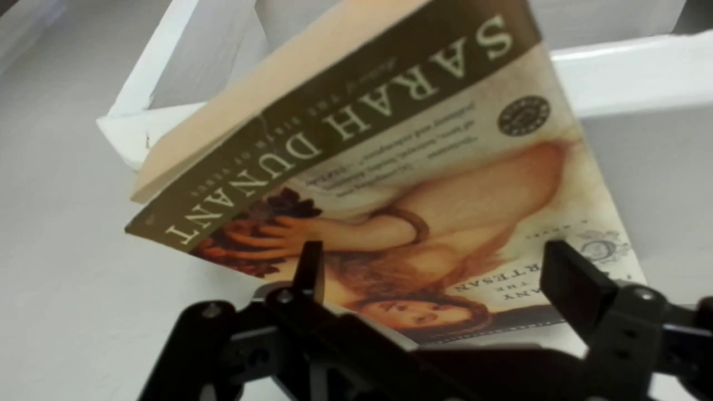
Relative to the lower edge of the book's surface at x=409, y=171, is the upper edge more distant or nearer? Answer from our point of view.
nearer
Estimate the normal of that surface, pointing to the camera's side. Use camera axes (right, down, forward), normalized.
[0.00, 0.79, -0.61]
